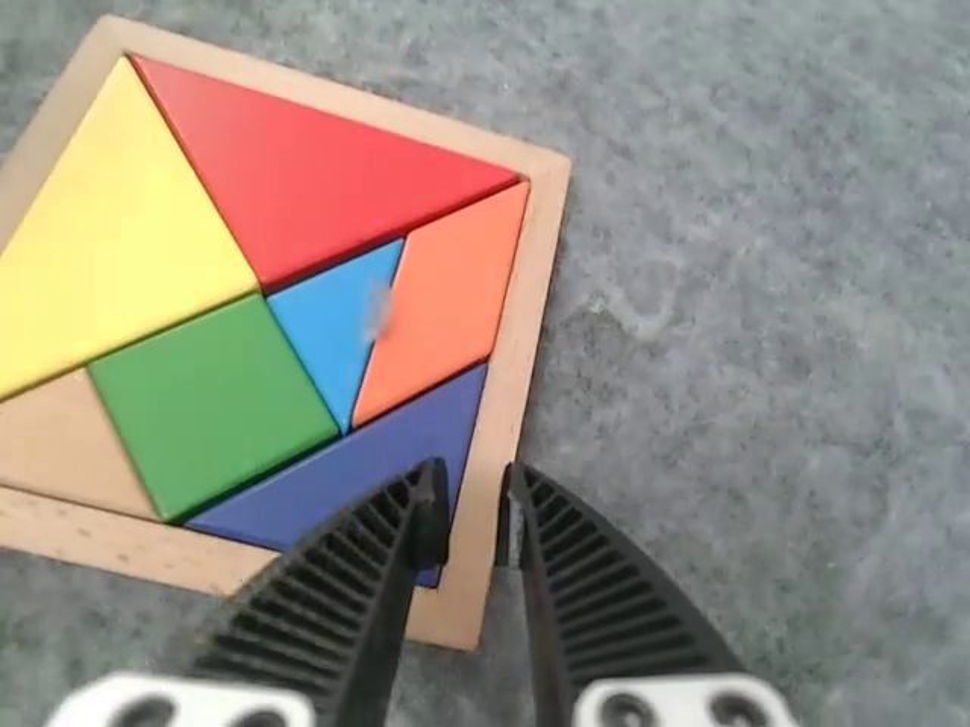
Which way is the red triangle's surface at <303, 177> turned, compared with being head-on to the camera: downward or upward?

upward

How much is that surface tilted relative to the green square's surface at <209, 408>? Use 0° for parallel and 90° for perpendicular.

2 degrees

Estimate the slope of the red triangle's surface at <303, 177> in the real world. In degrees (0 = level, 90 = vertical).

2 degrees

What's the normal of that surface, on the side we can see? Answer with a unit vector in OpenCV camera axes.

x=0.17, y=-0.37, z=-0.91

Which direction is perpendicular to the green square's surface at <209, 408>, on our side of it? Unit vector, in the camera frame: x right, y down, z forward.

x=0.18, y=-0.33, z=-0.93

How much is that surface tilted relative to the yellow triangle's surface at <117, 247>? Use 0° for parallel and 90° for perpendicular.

4 degrees

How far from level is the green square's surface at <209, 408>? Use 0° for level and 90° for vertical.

1 degree

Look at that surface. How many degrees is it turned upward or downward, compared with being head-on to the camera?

upward by 16 degrees

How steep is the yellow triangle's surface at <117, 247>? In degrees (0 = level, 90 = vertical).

3 degrees

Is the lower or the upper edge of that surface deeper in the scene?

the upper edge

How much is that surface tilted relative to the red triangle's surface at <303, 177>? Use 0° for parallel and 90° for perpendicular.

1 degree

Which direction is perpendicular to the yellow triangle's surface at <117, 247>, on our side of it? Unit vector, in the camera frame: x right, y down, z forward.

x=0.15, y=-0.38, z=-0.91

